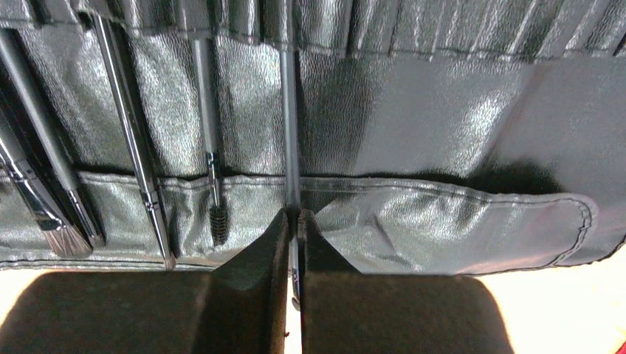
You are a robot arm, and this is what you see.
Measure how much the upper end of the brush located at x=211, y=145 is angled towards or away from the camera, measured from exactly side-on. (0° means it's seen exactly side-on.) Towards by 40°.
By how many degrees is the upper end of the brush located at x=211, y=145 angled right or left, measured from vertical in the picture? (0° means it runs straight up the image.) Left by 5°.
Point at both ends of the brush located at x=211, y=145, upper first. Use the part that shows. x=201, y=38 and x=221, y=244
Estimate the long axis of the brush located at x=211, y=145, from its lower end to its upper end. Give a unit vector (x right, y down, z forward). x=0.13, y=-0.75, z=-0.65
